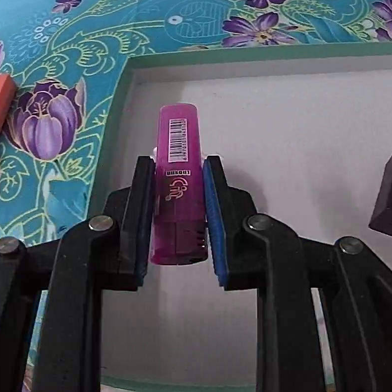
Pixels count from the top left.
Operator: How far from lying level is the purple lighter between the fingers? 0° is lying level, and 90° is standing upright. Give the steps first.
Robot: Ends: upper (177, 103); lower (179, 264)
Axis, lower to upper (right, down, forward): (-0.04, -0.90, 0.43)
Up: (-0.08, -0.36, -0.93)
Result: 4 deg
